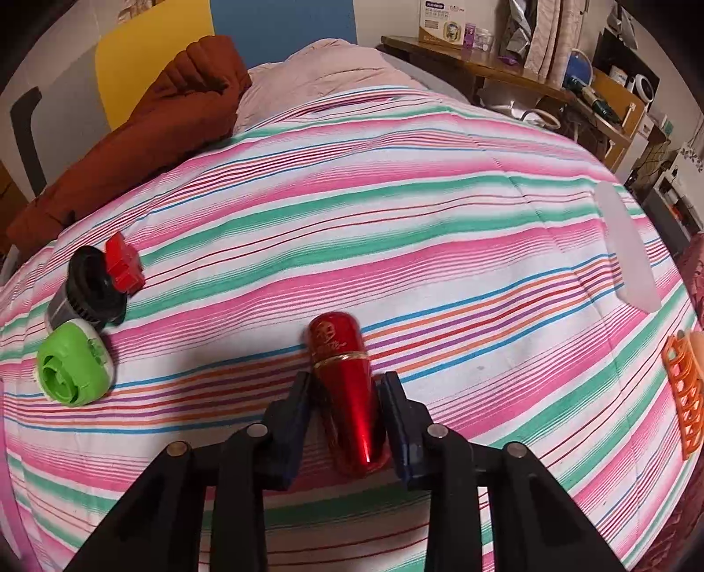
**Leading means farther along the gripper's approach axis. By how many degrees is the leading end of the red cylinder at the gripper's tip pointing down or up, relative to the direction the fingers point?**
44° up

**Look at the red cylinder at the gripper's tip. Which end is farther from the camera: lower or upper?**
upper

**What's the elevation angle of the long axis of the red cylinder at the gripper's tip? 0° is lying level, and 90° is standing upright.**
5°

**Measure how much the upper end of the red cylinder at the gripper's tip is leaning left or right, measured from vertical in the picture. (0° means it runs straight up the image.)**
11° left

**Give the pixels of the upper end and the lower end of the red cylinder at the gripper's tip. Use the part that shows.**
(332, 312) and (364, 475)

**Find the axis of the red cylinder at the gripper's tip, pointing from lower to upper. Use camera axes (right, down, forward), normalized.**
[-0.20, -0.80, 0.56]

